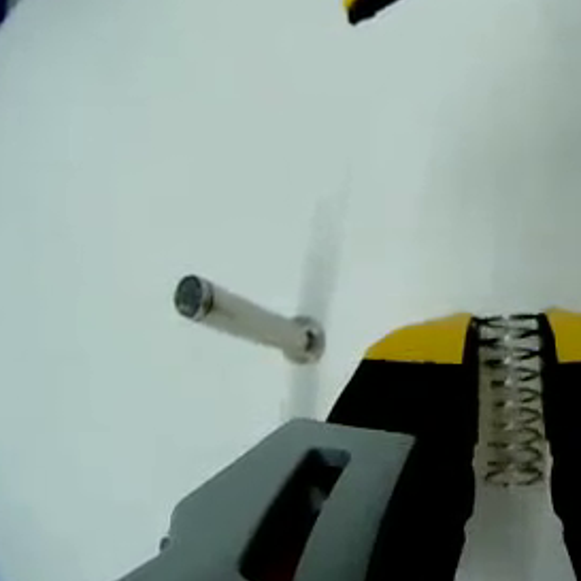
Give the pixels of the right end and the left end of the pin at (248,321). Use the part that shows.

(324,347) and (174,289)

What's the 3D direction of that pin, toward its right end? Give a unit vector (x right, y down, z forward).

x=0.51, y=0.25, z=0.82

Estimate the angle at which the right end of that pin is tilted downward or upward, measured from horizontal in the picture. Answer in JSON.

{"direction": "down", "degrees": 21}

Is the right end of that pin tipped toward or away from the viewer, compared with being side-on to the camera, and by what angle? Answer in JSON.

{"direction": "away", "degrees": 54}

